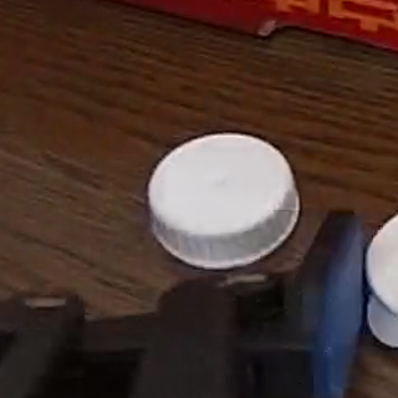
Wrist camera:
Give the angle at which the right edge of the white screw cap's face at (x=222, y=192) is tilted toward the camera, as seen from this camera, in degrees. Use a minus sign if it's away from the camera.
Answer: 11
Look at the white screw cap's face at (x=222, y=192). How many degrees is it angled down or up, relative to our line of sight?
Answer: Up by 42°.
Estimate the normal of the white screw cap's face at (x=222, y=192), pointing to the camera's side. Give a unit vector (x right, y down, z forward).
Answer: x=-0.16, y=-0.65, z=-0.74
